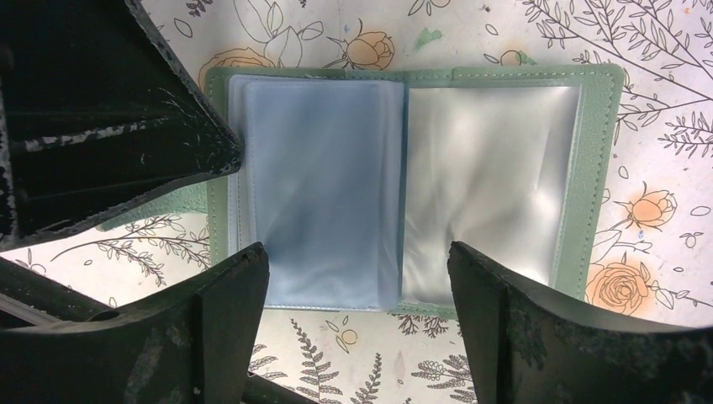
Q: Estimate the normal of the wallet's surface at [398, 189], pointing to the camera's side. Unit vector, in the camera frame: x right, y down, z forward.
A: [0.09, 0.14, -0.99]
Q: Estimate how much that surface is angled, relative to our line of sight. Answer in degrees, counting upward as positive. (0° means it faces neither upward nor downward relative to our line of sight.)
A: -6
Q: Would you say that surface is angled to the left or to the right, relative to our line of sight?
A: Right.
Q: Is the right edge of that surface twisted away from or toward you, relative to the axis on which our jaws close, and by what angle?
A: 6° away.
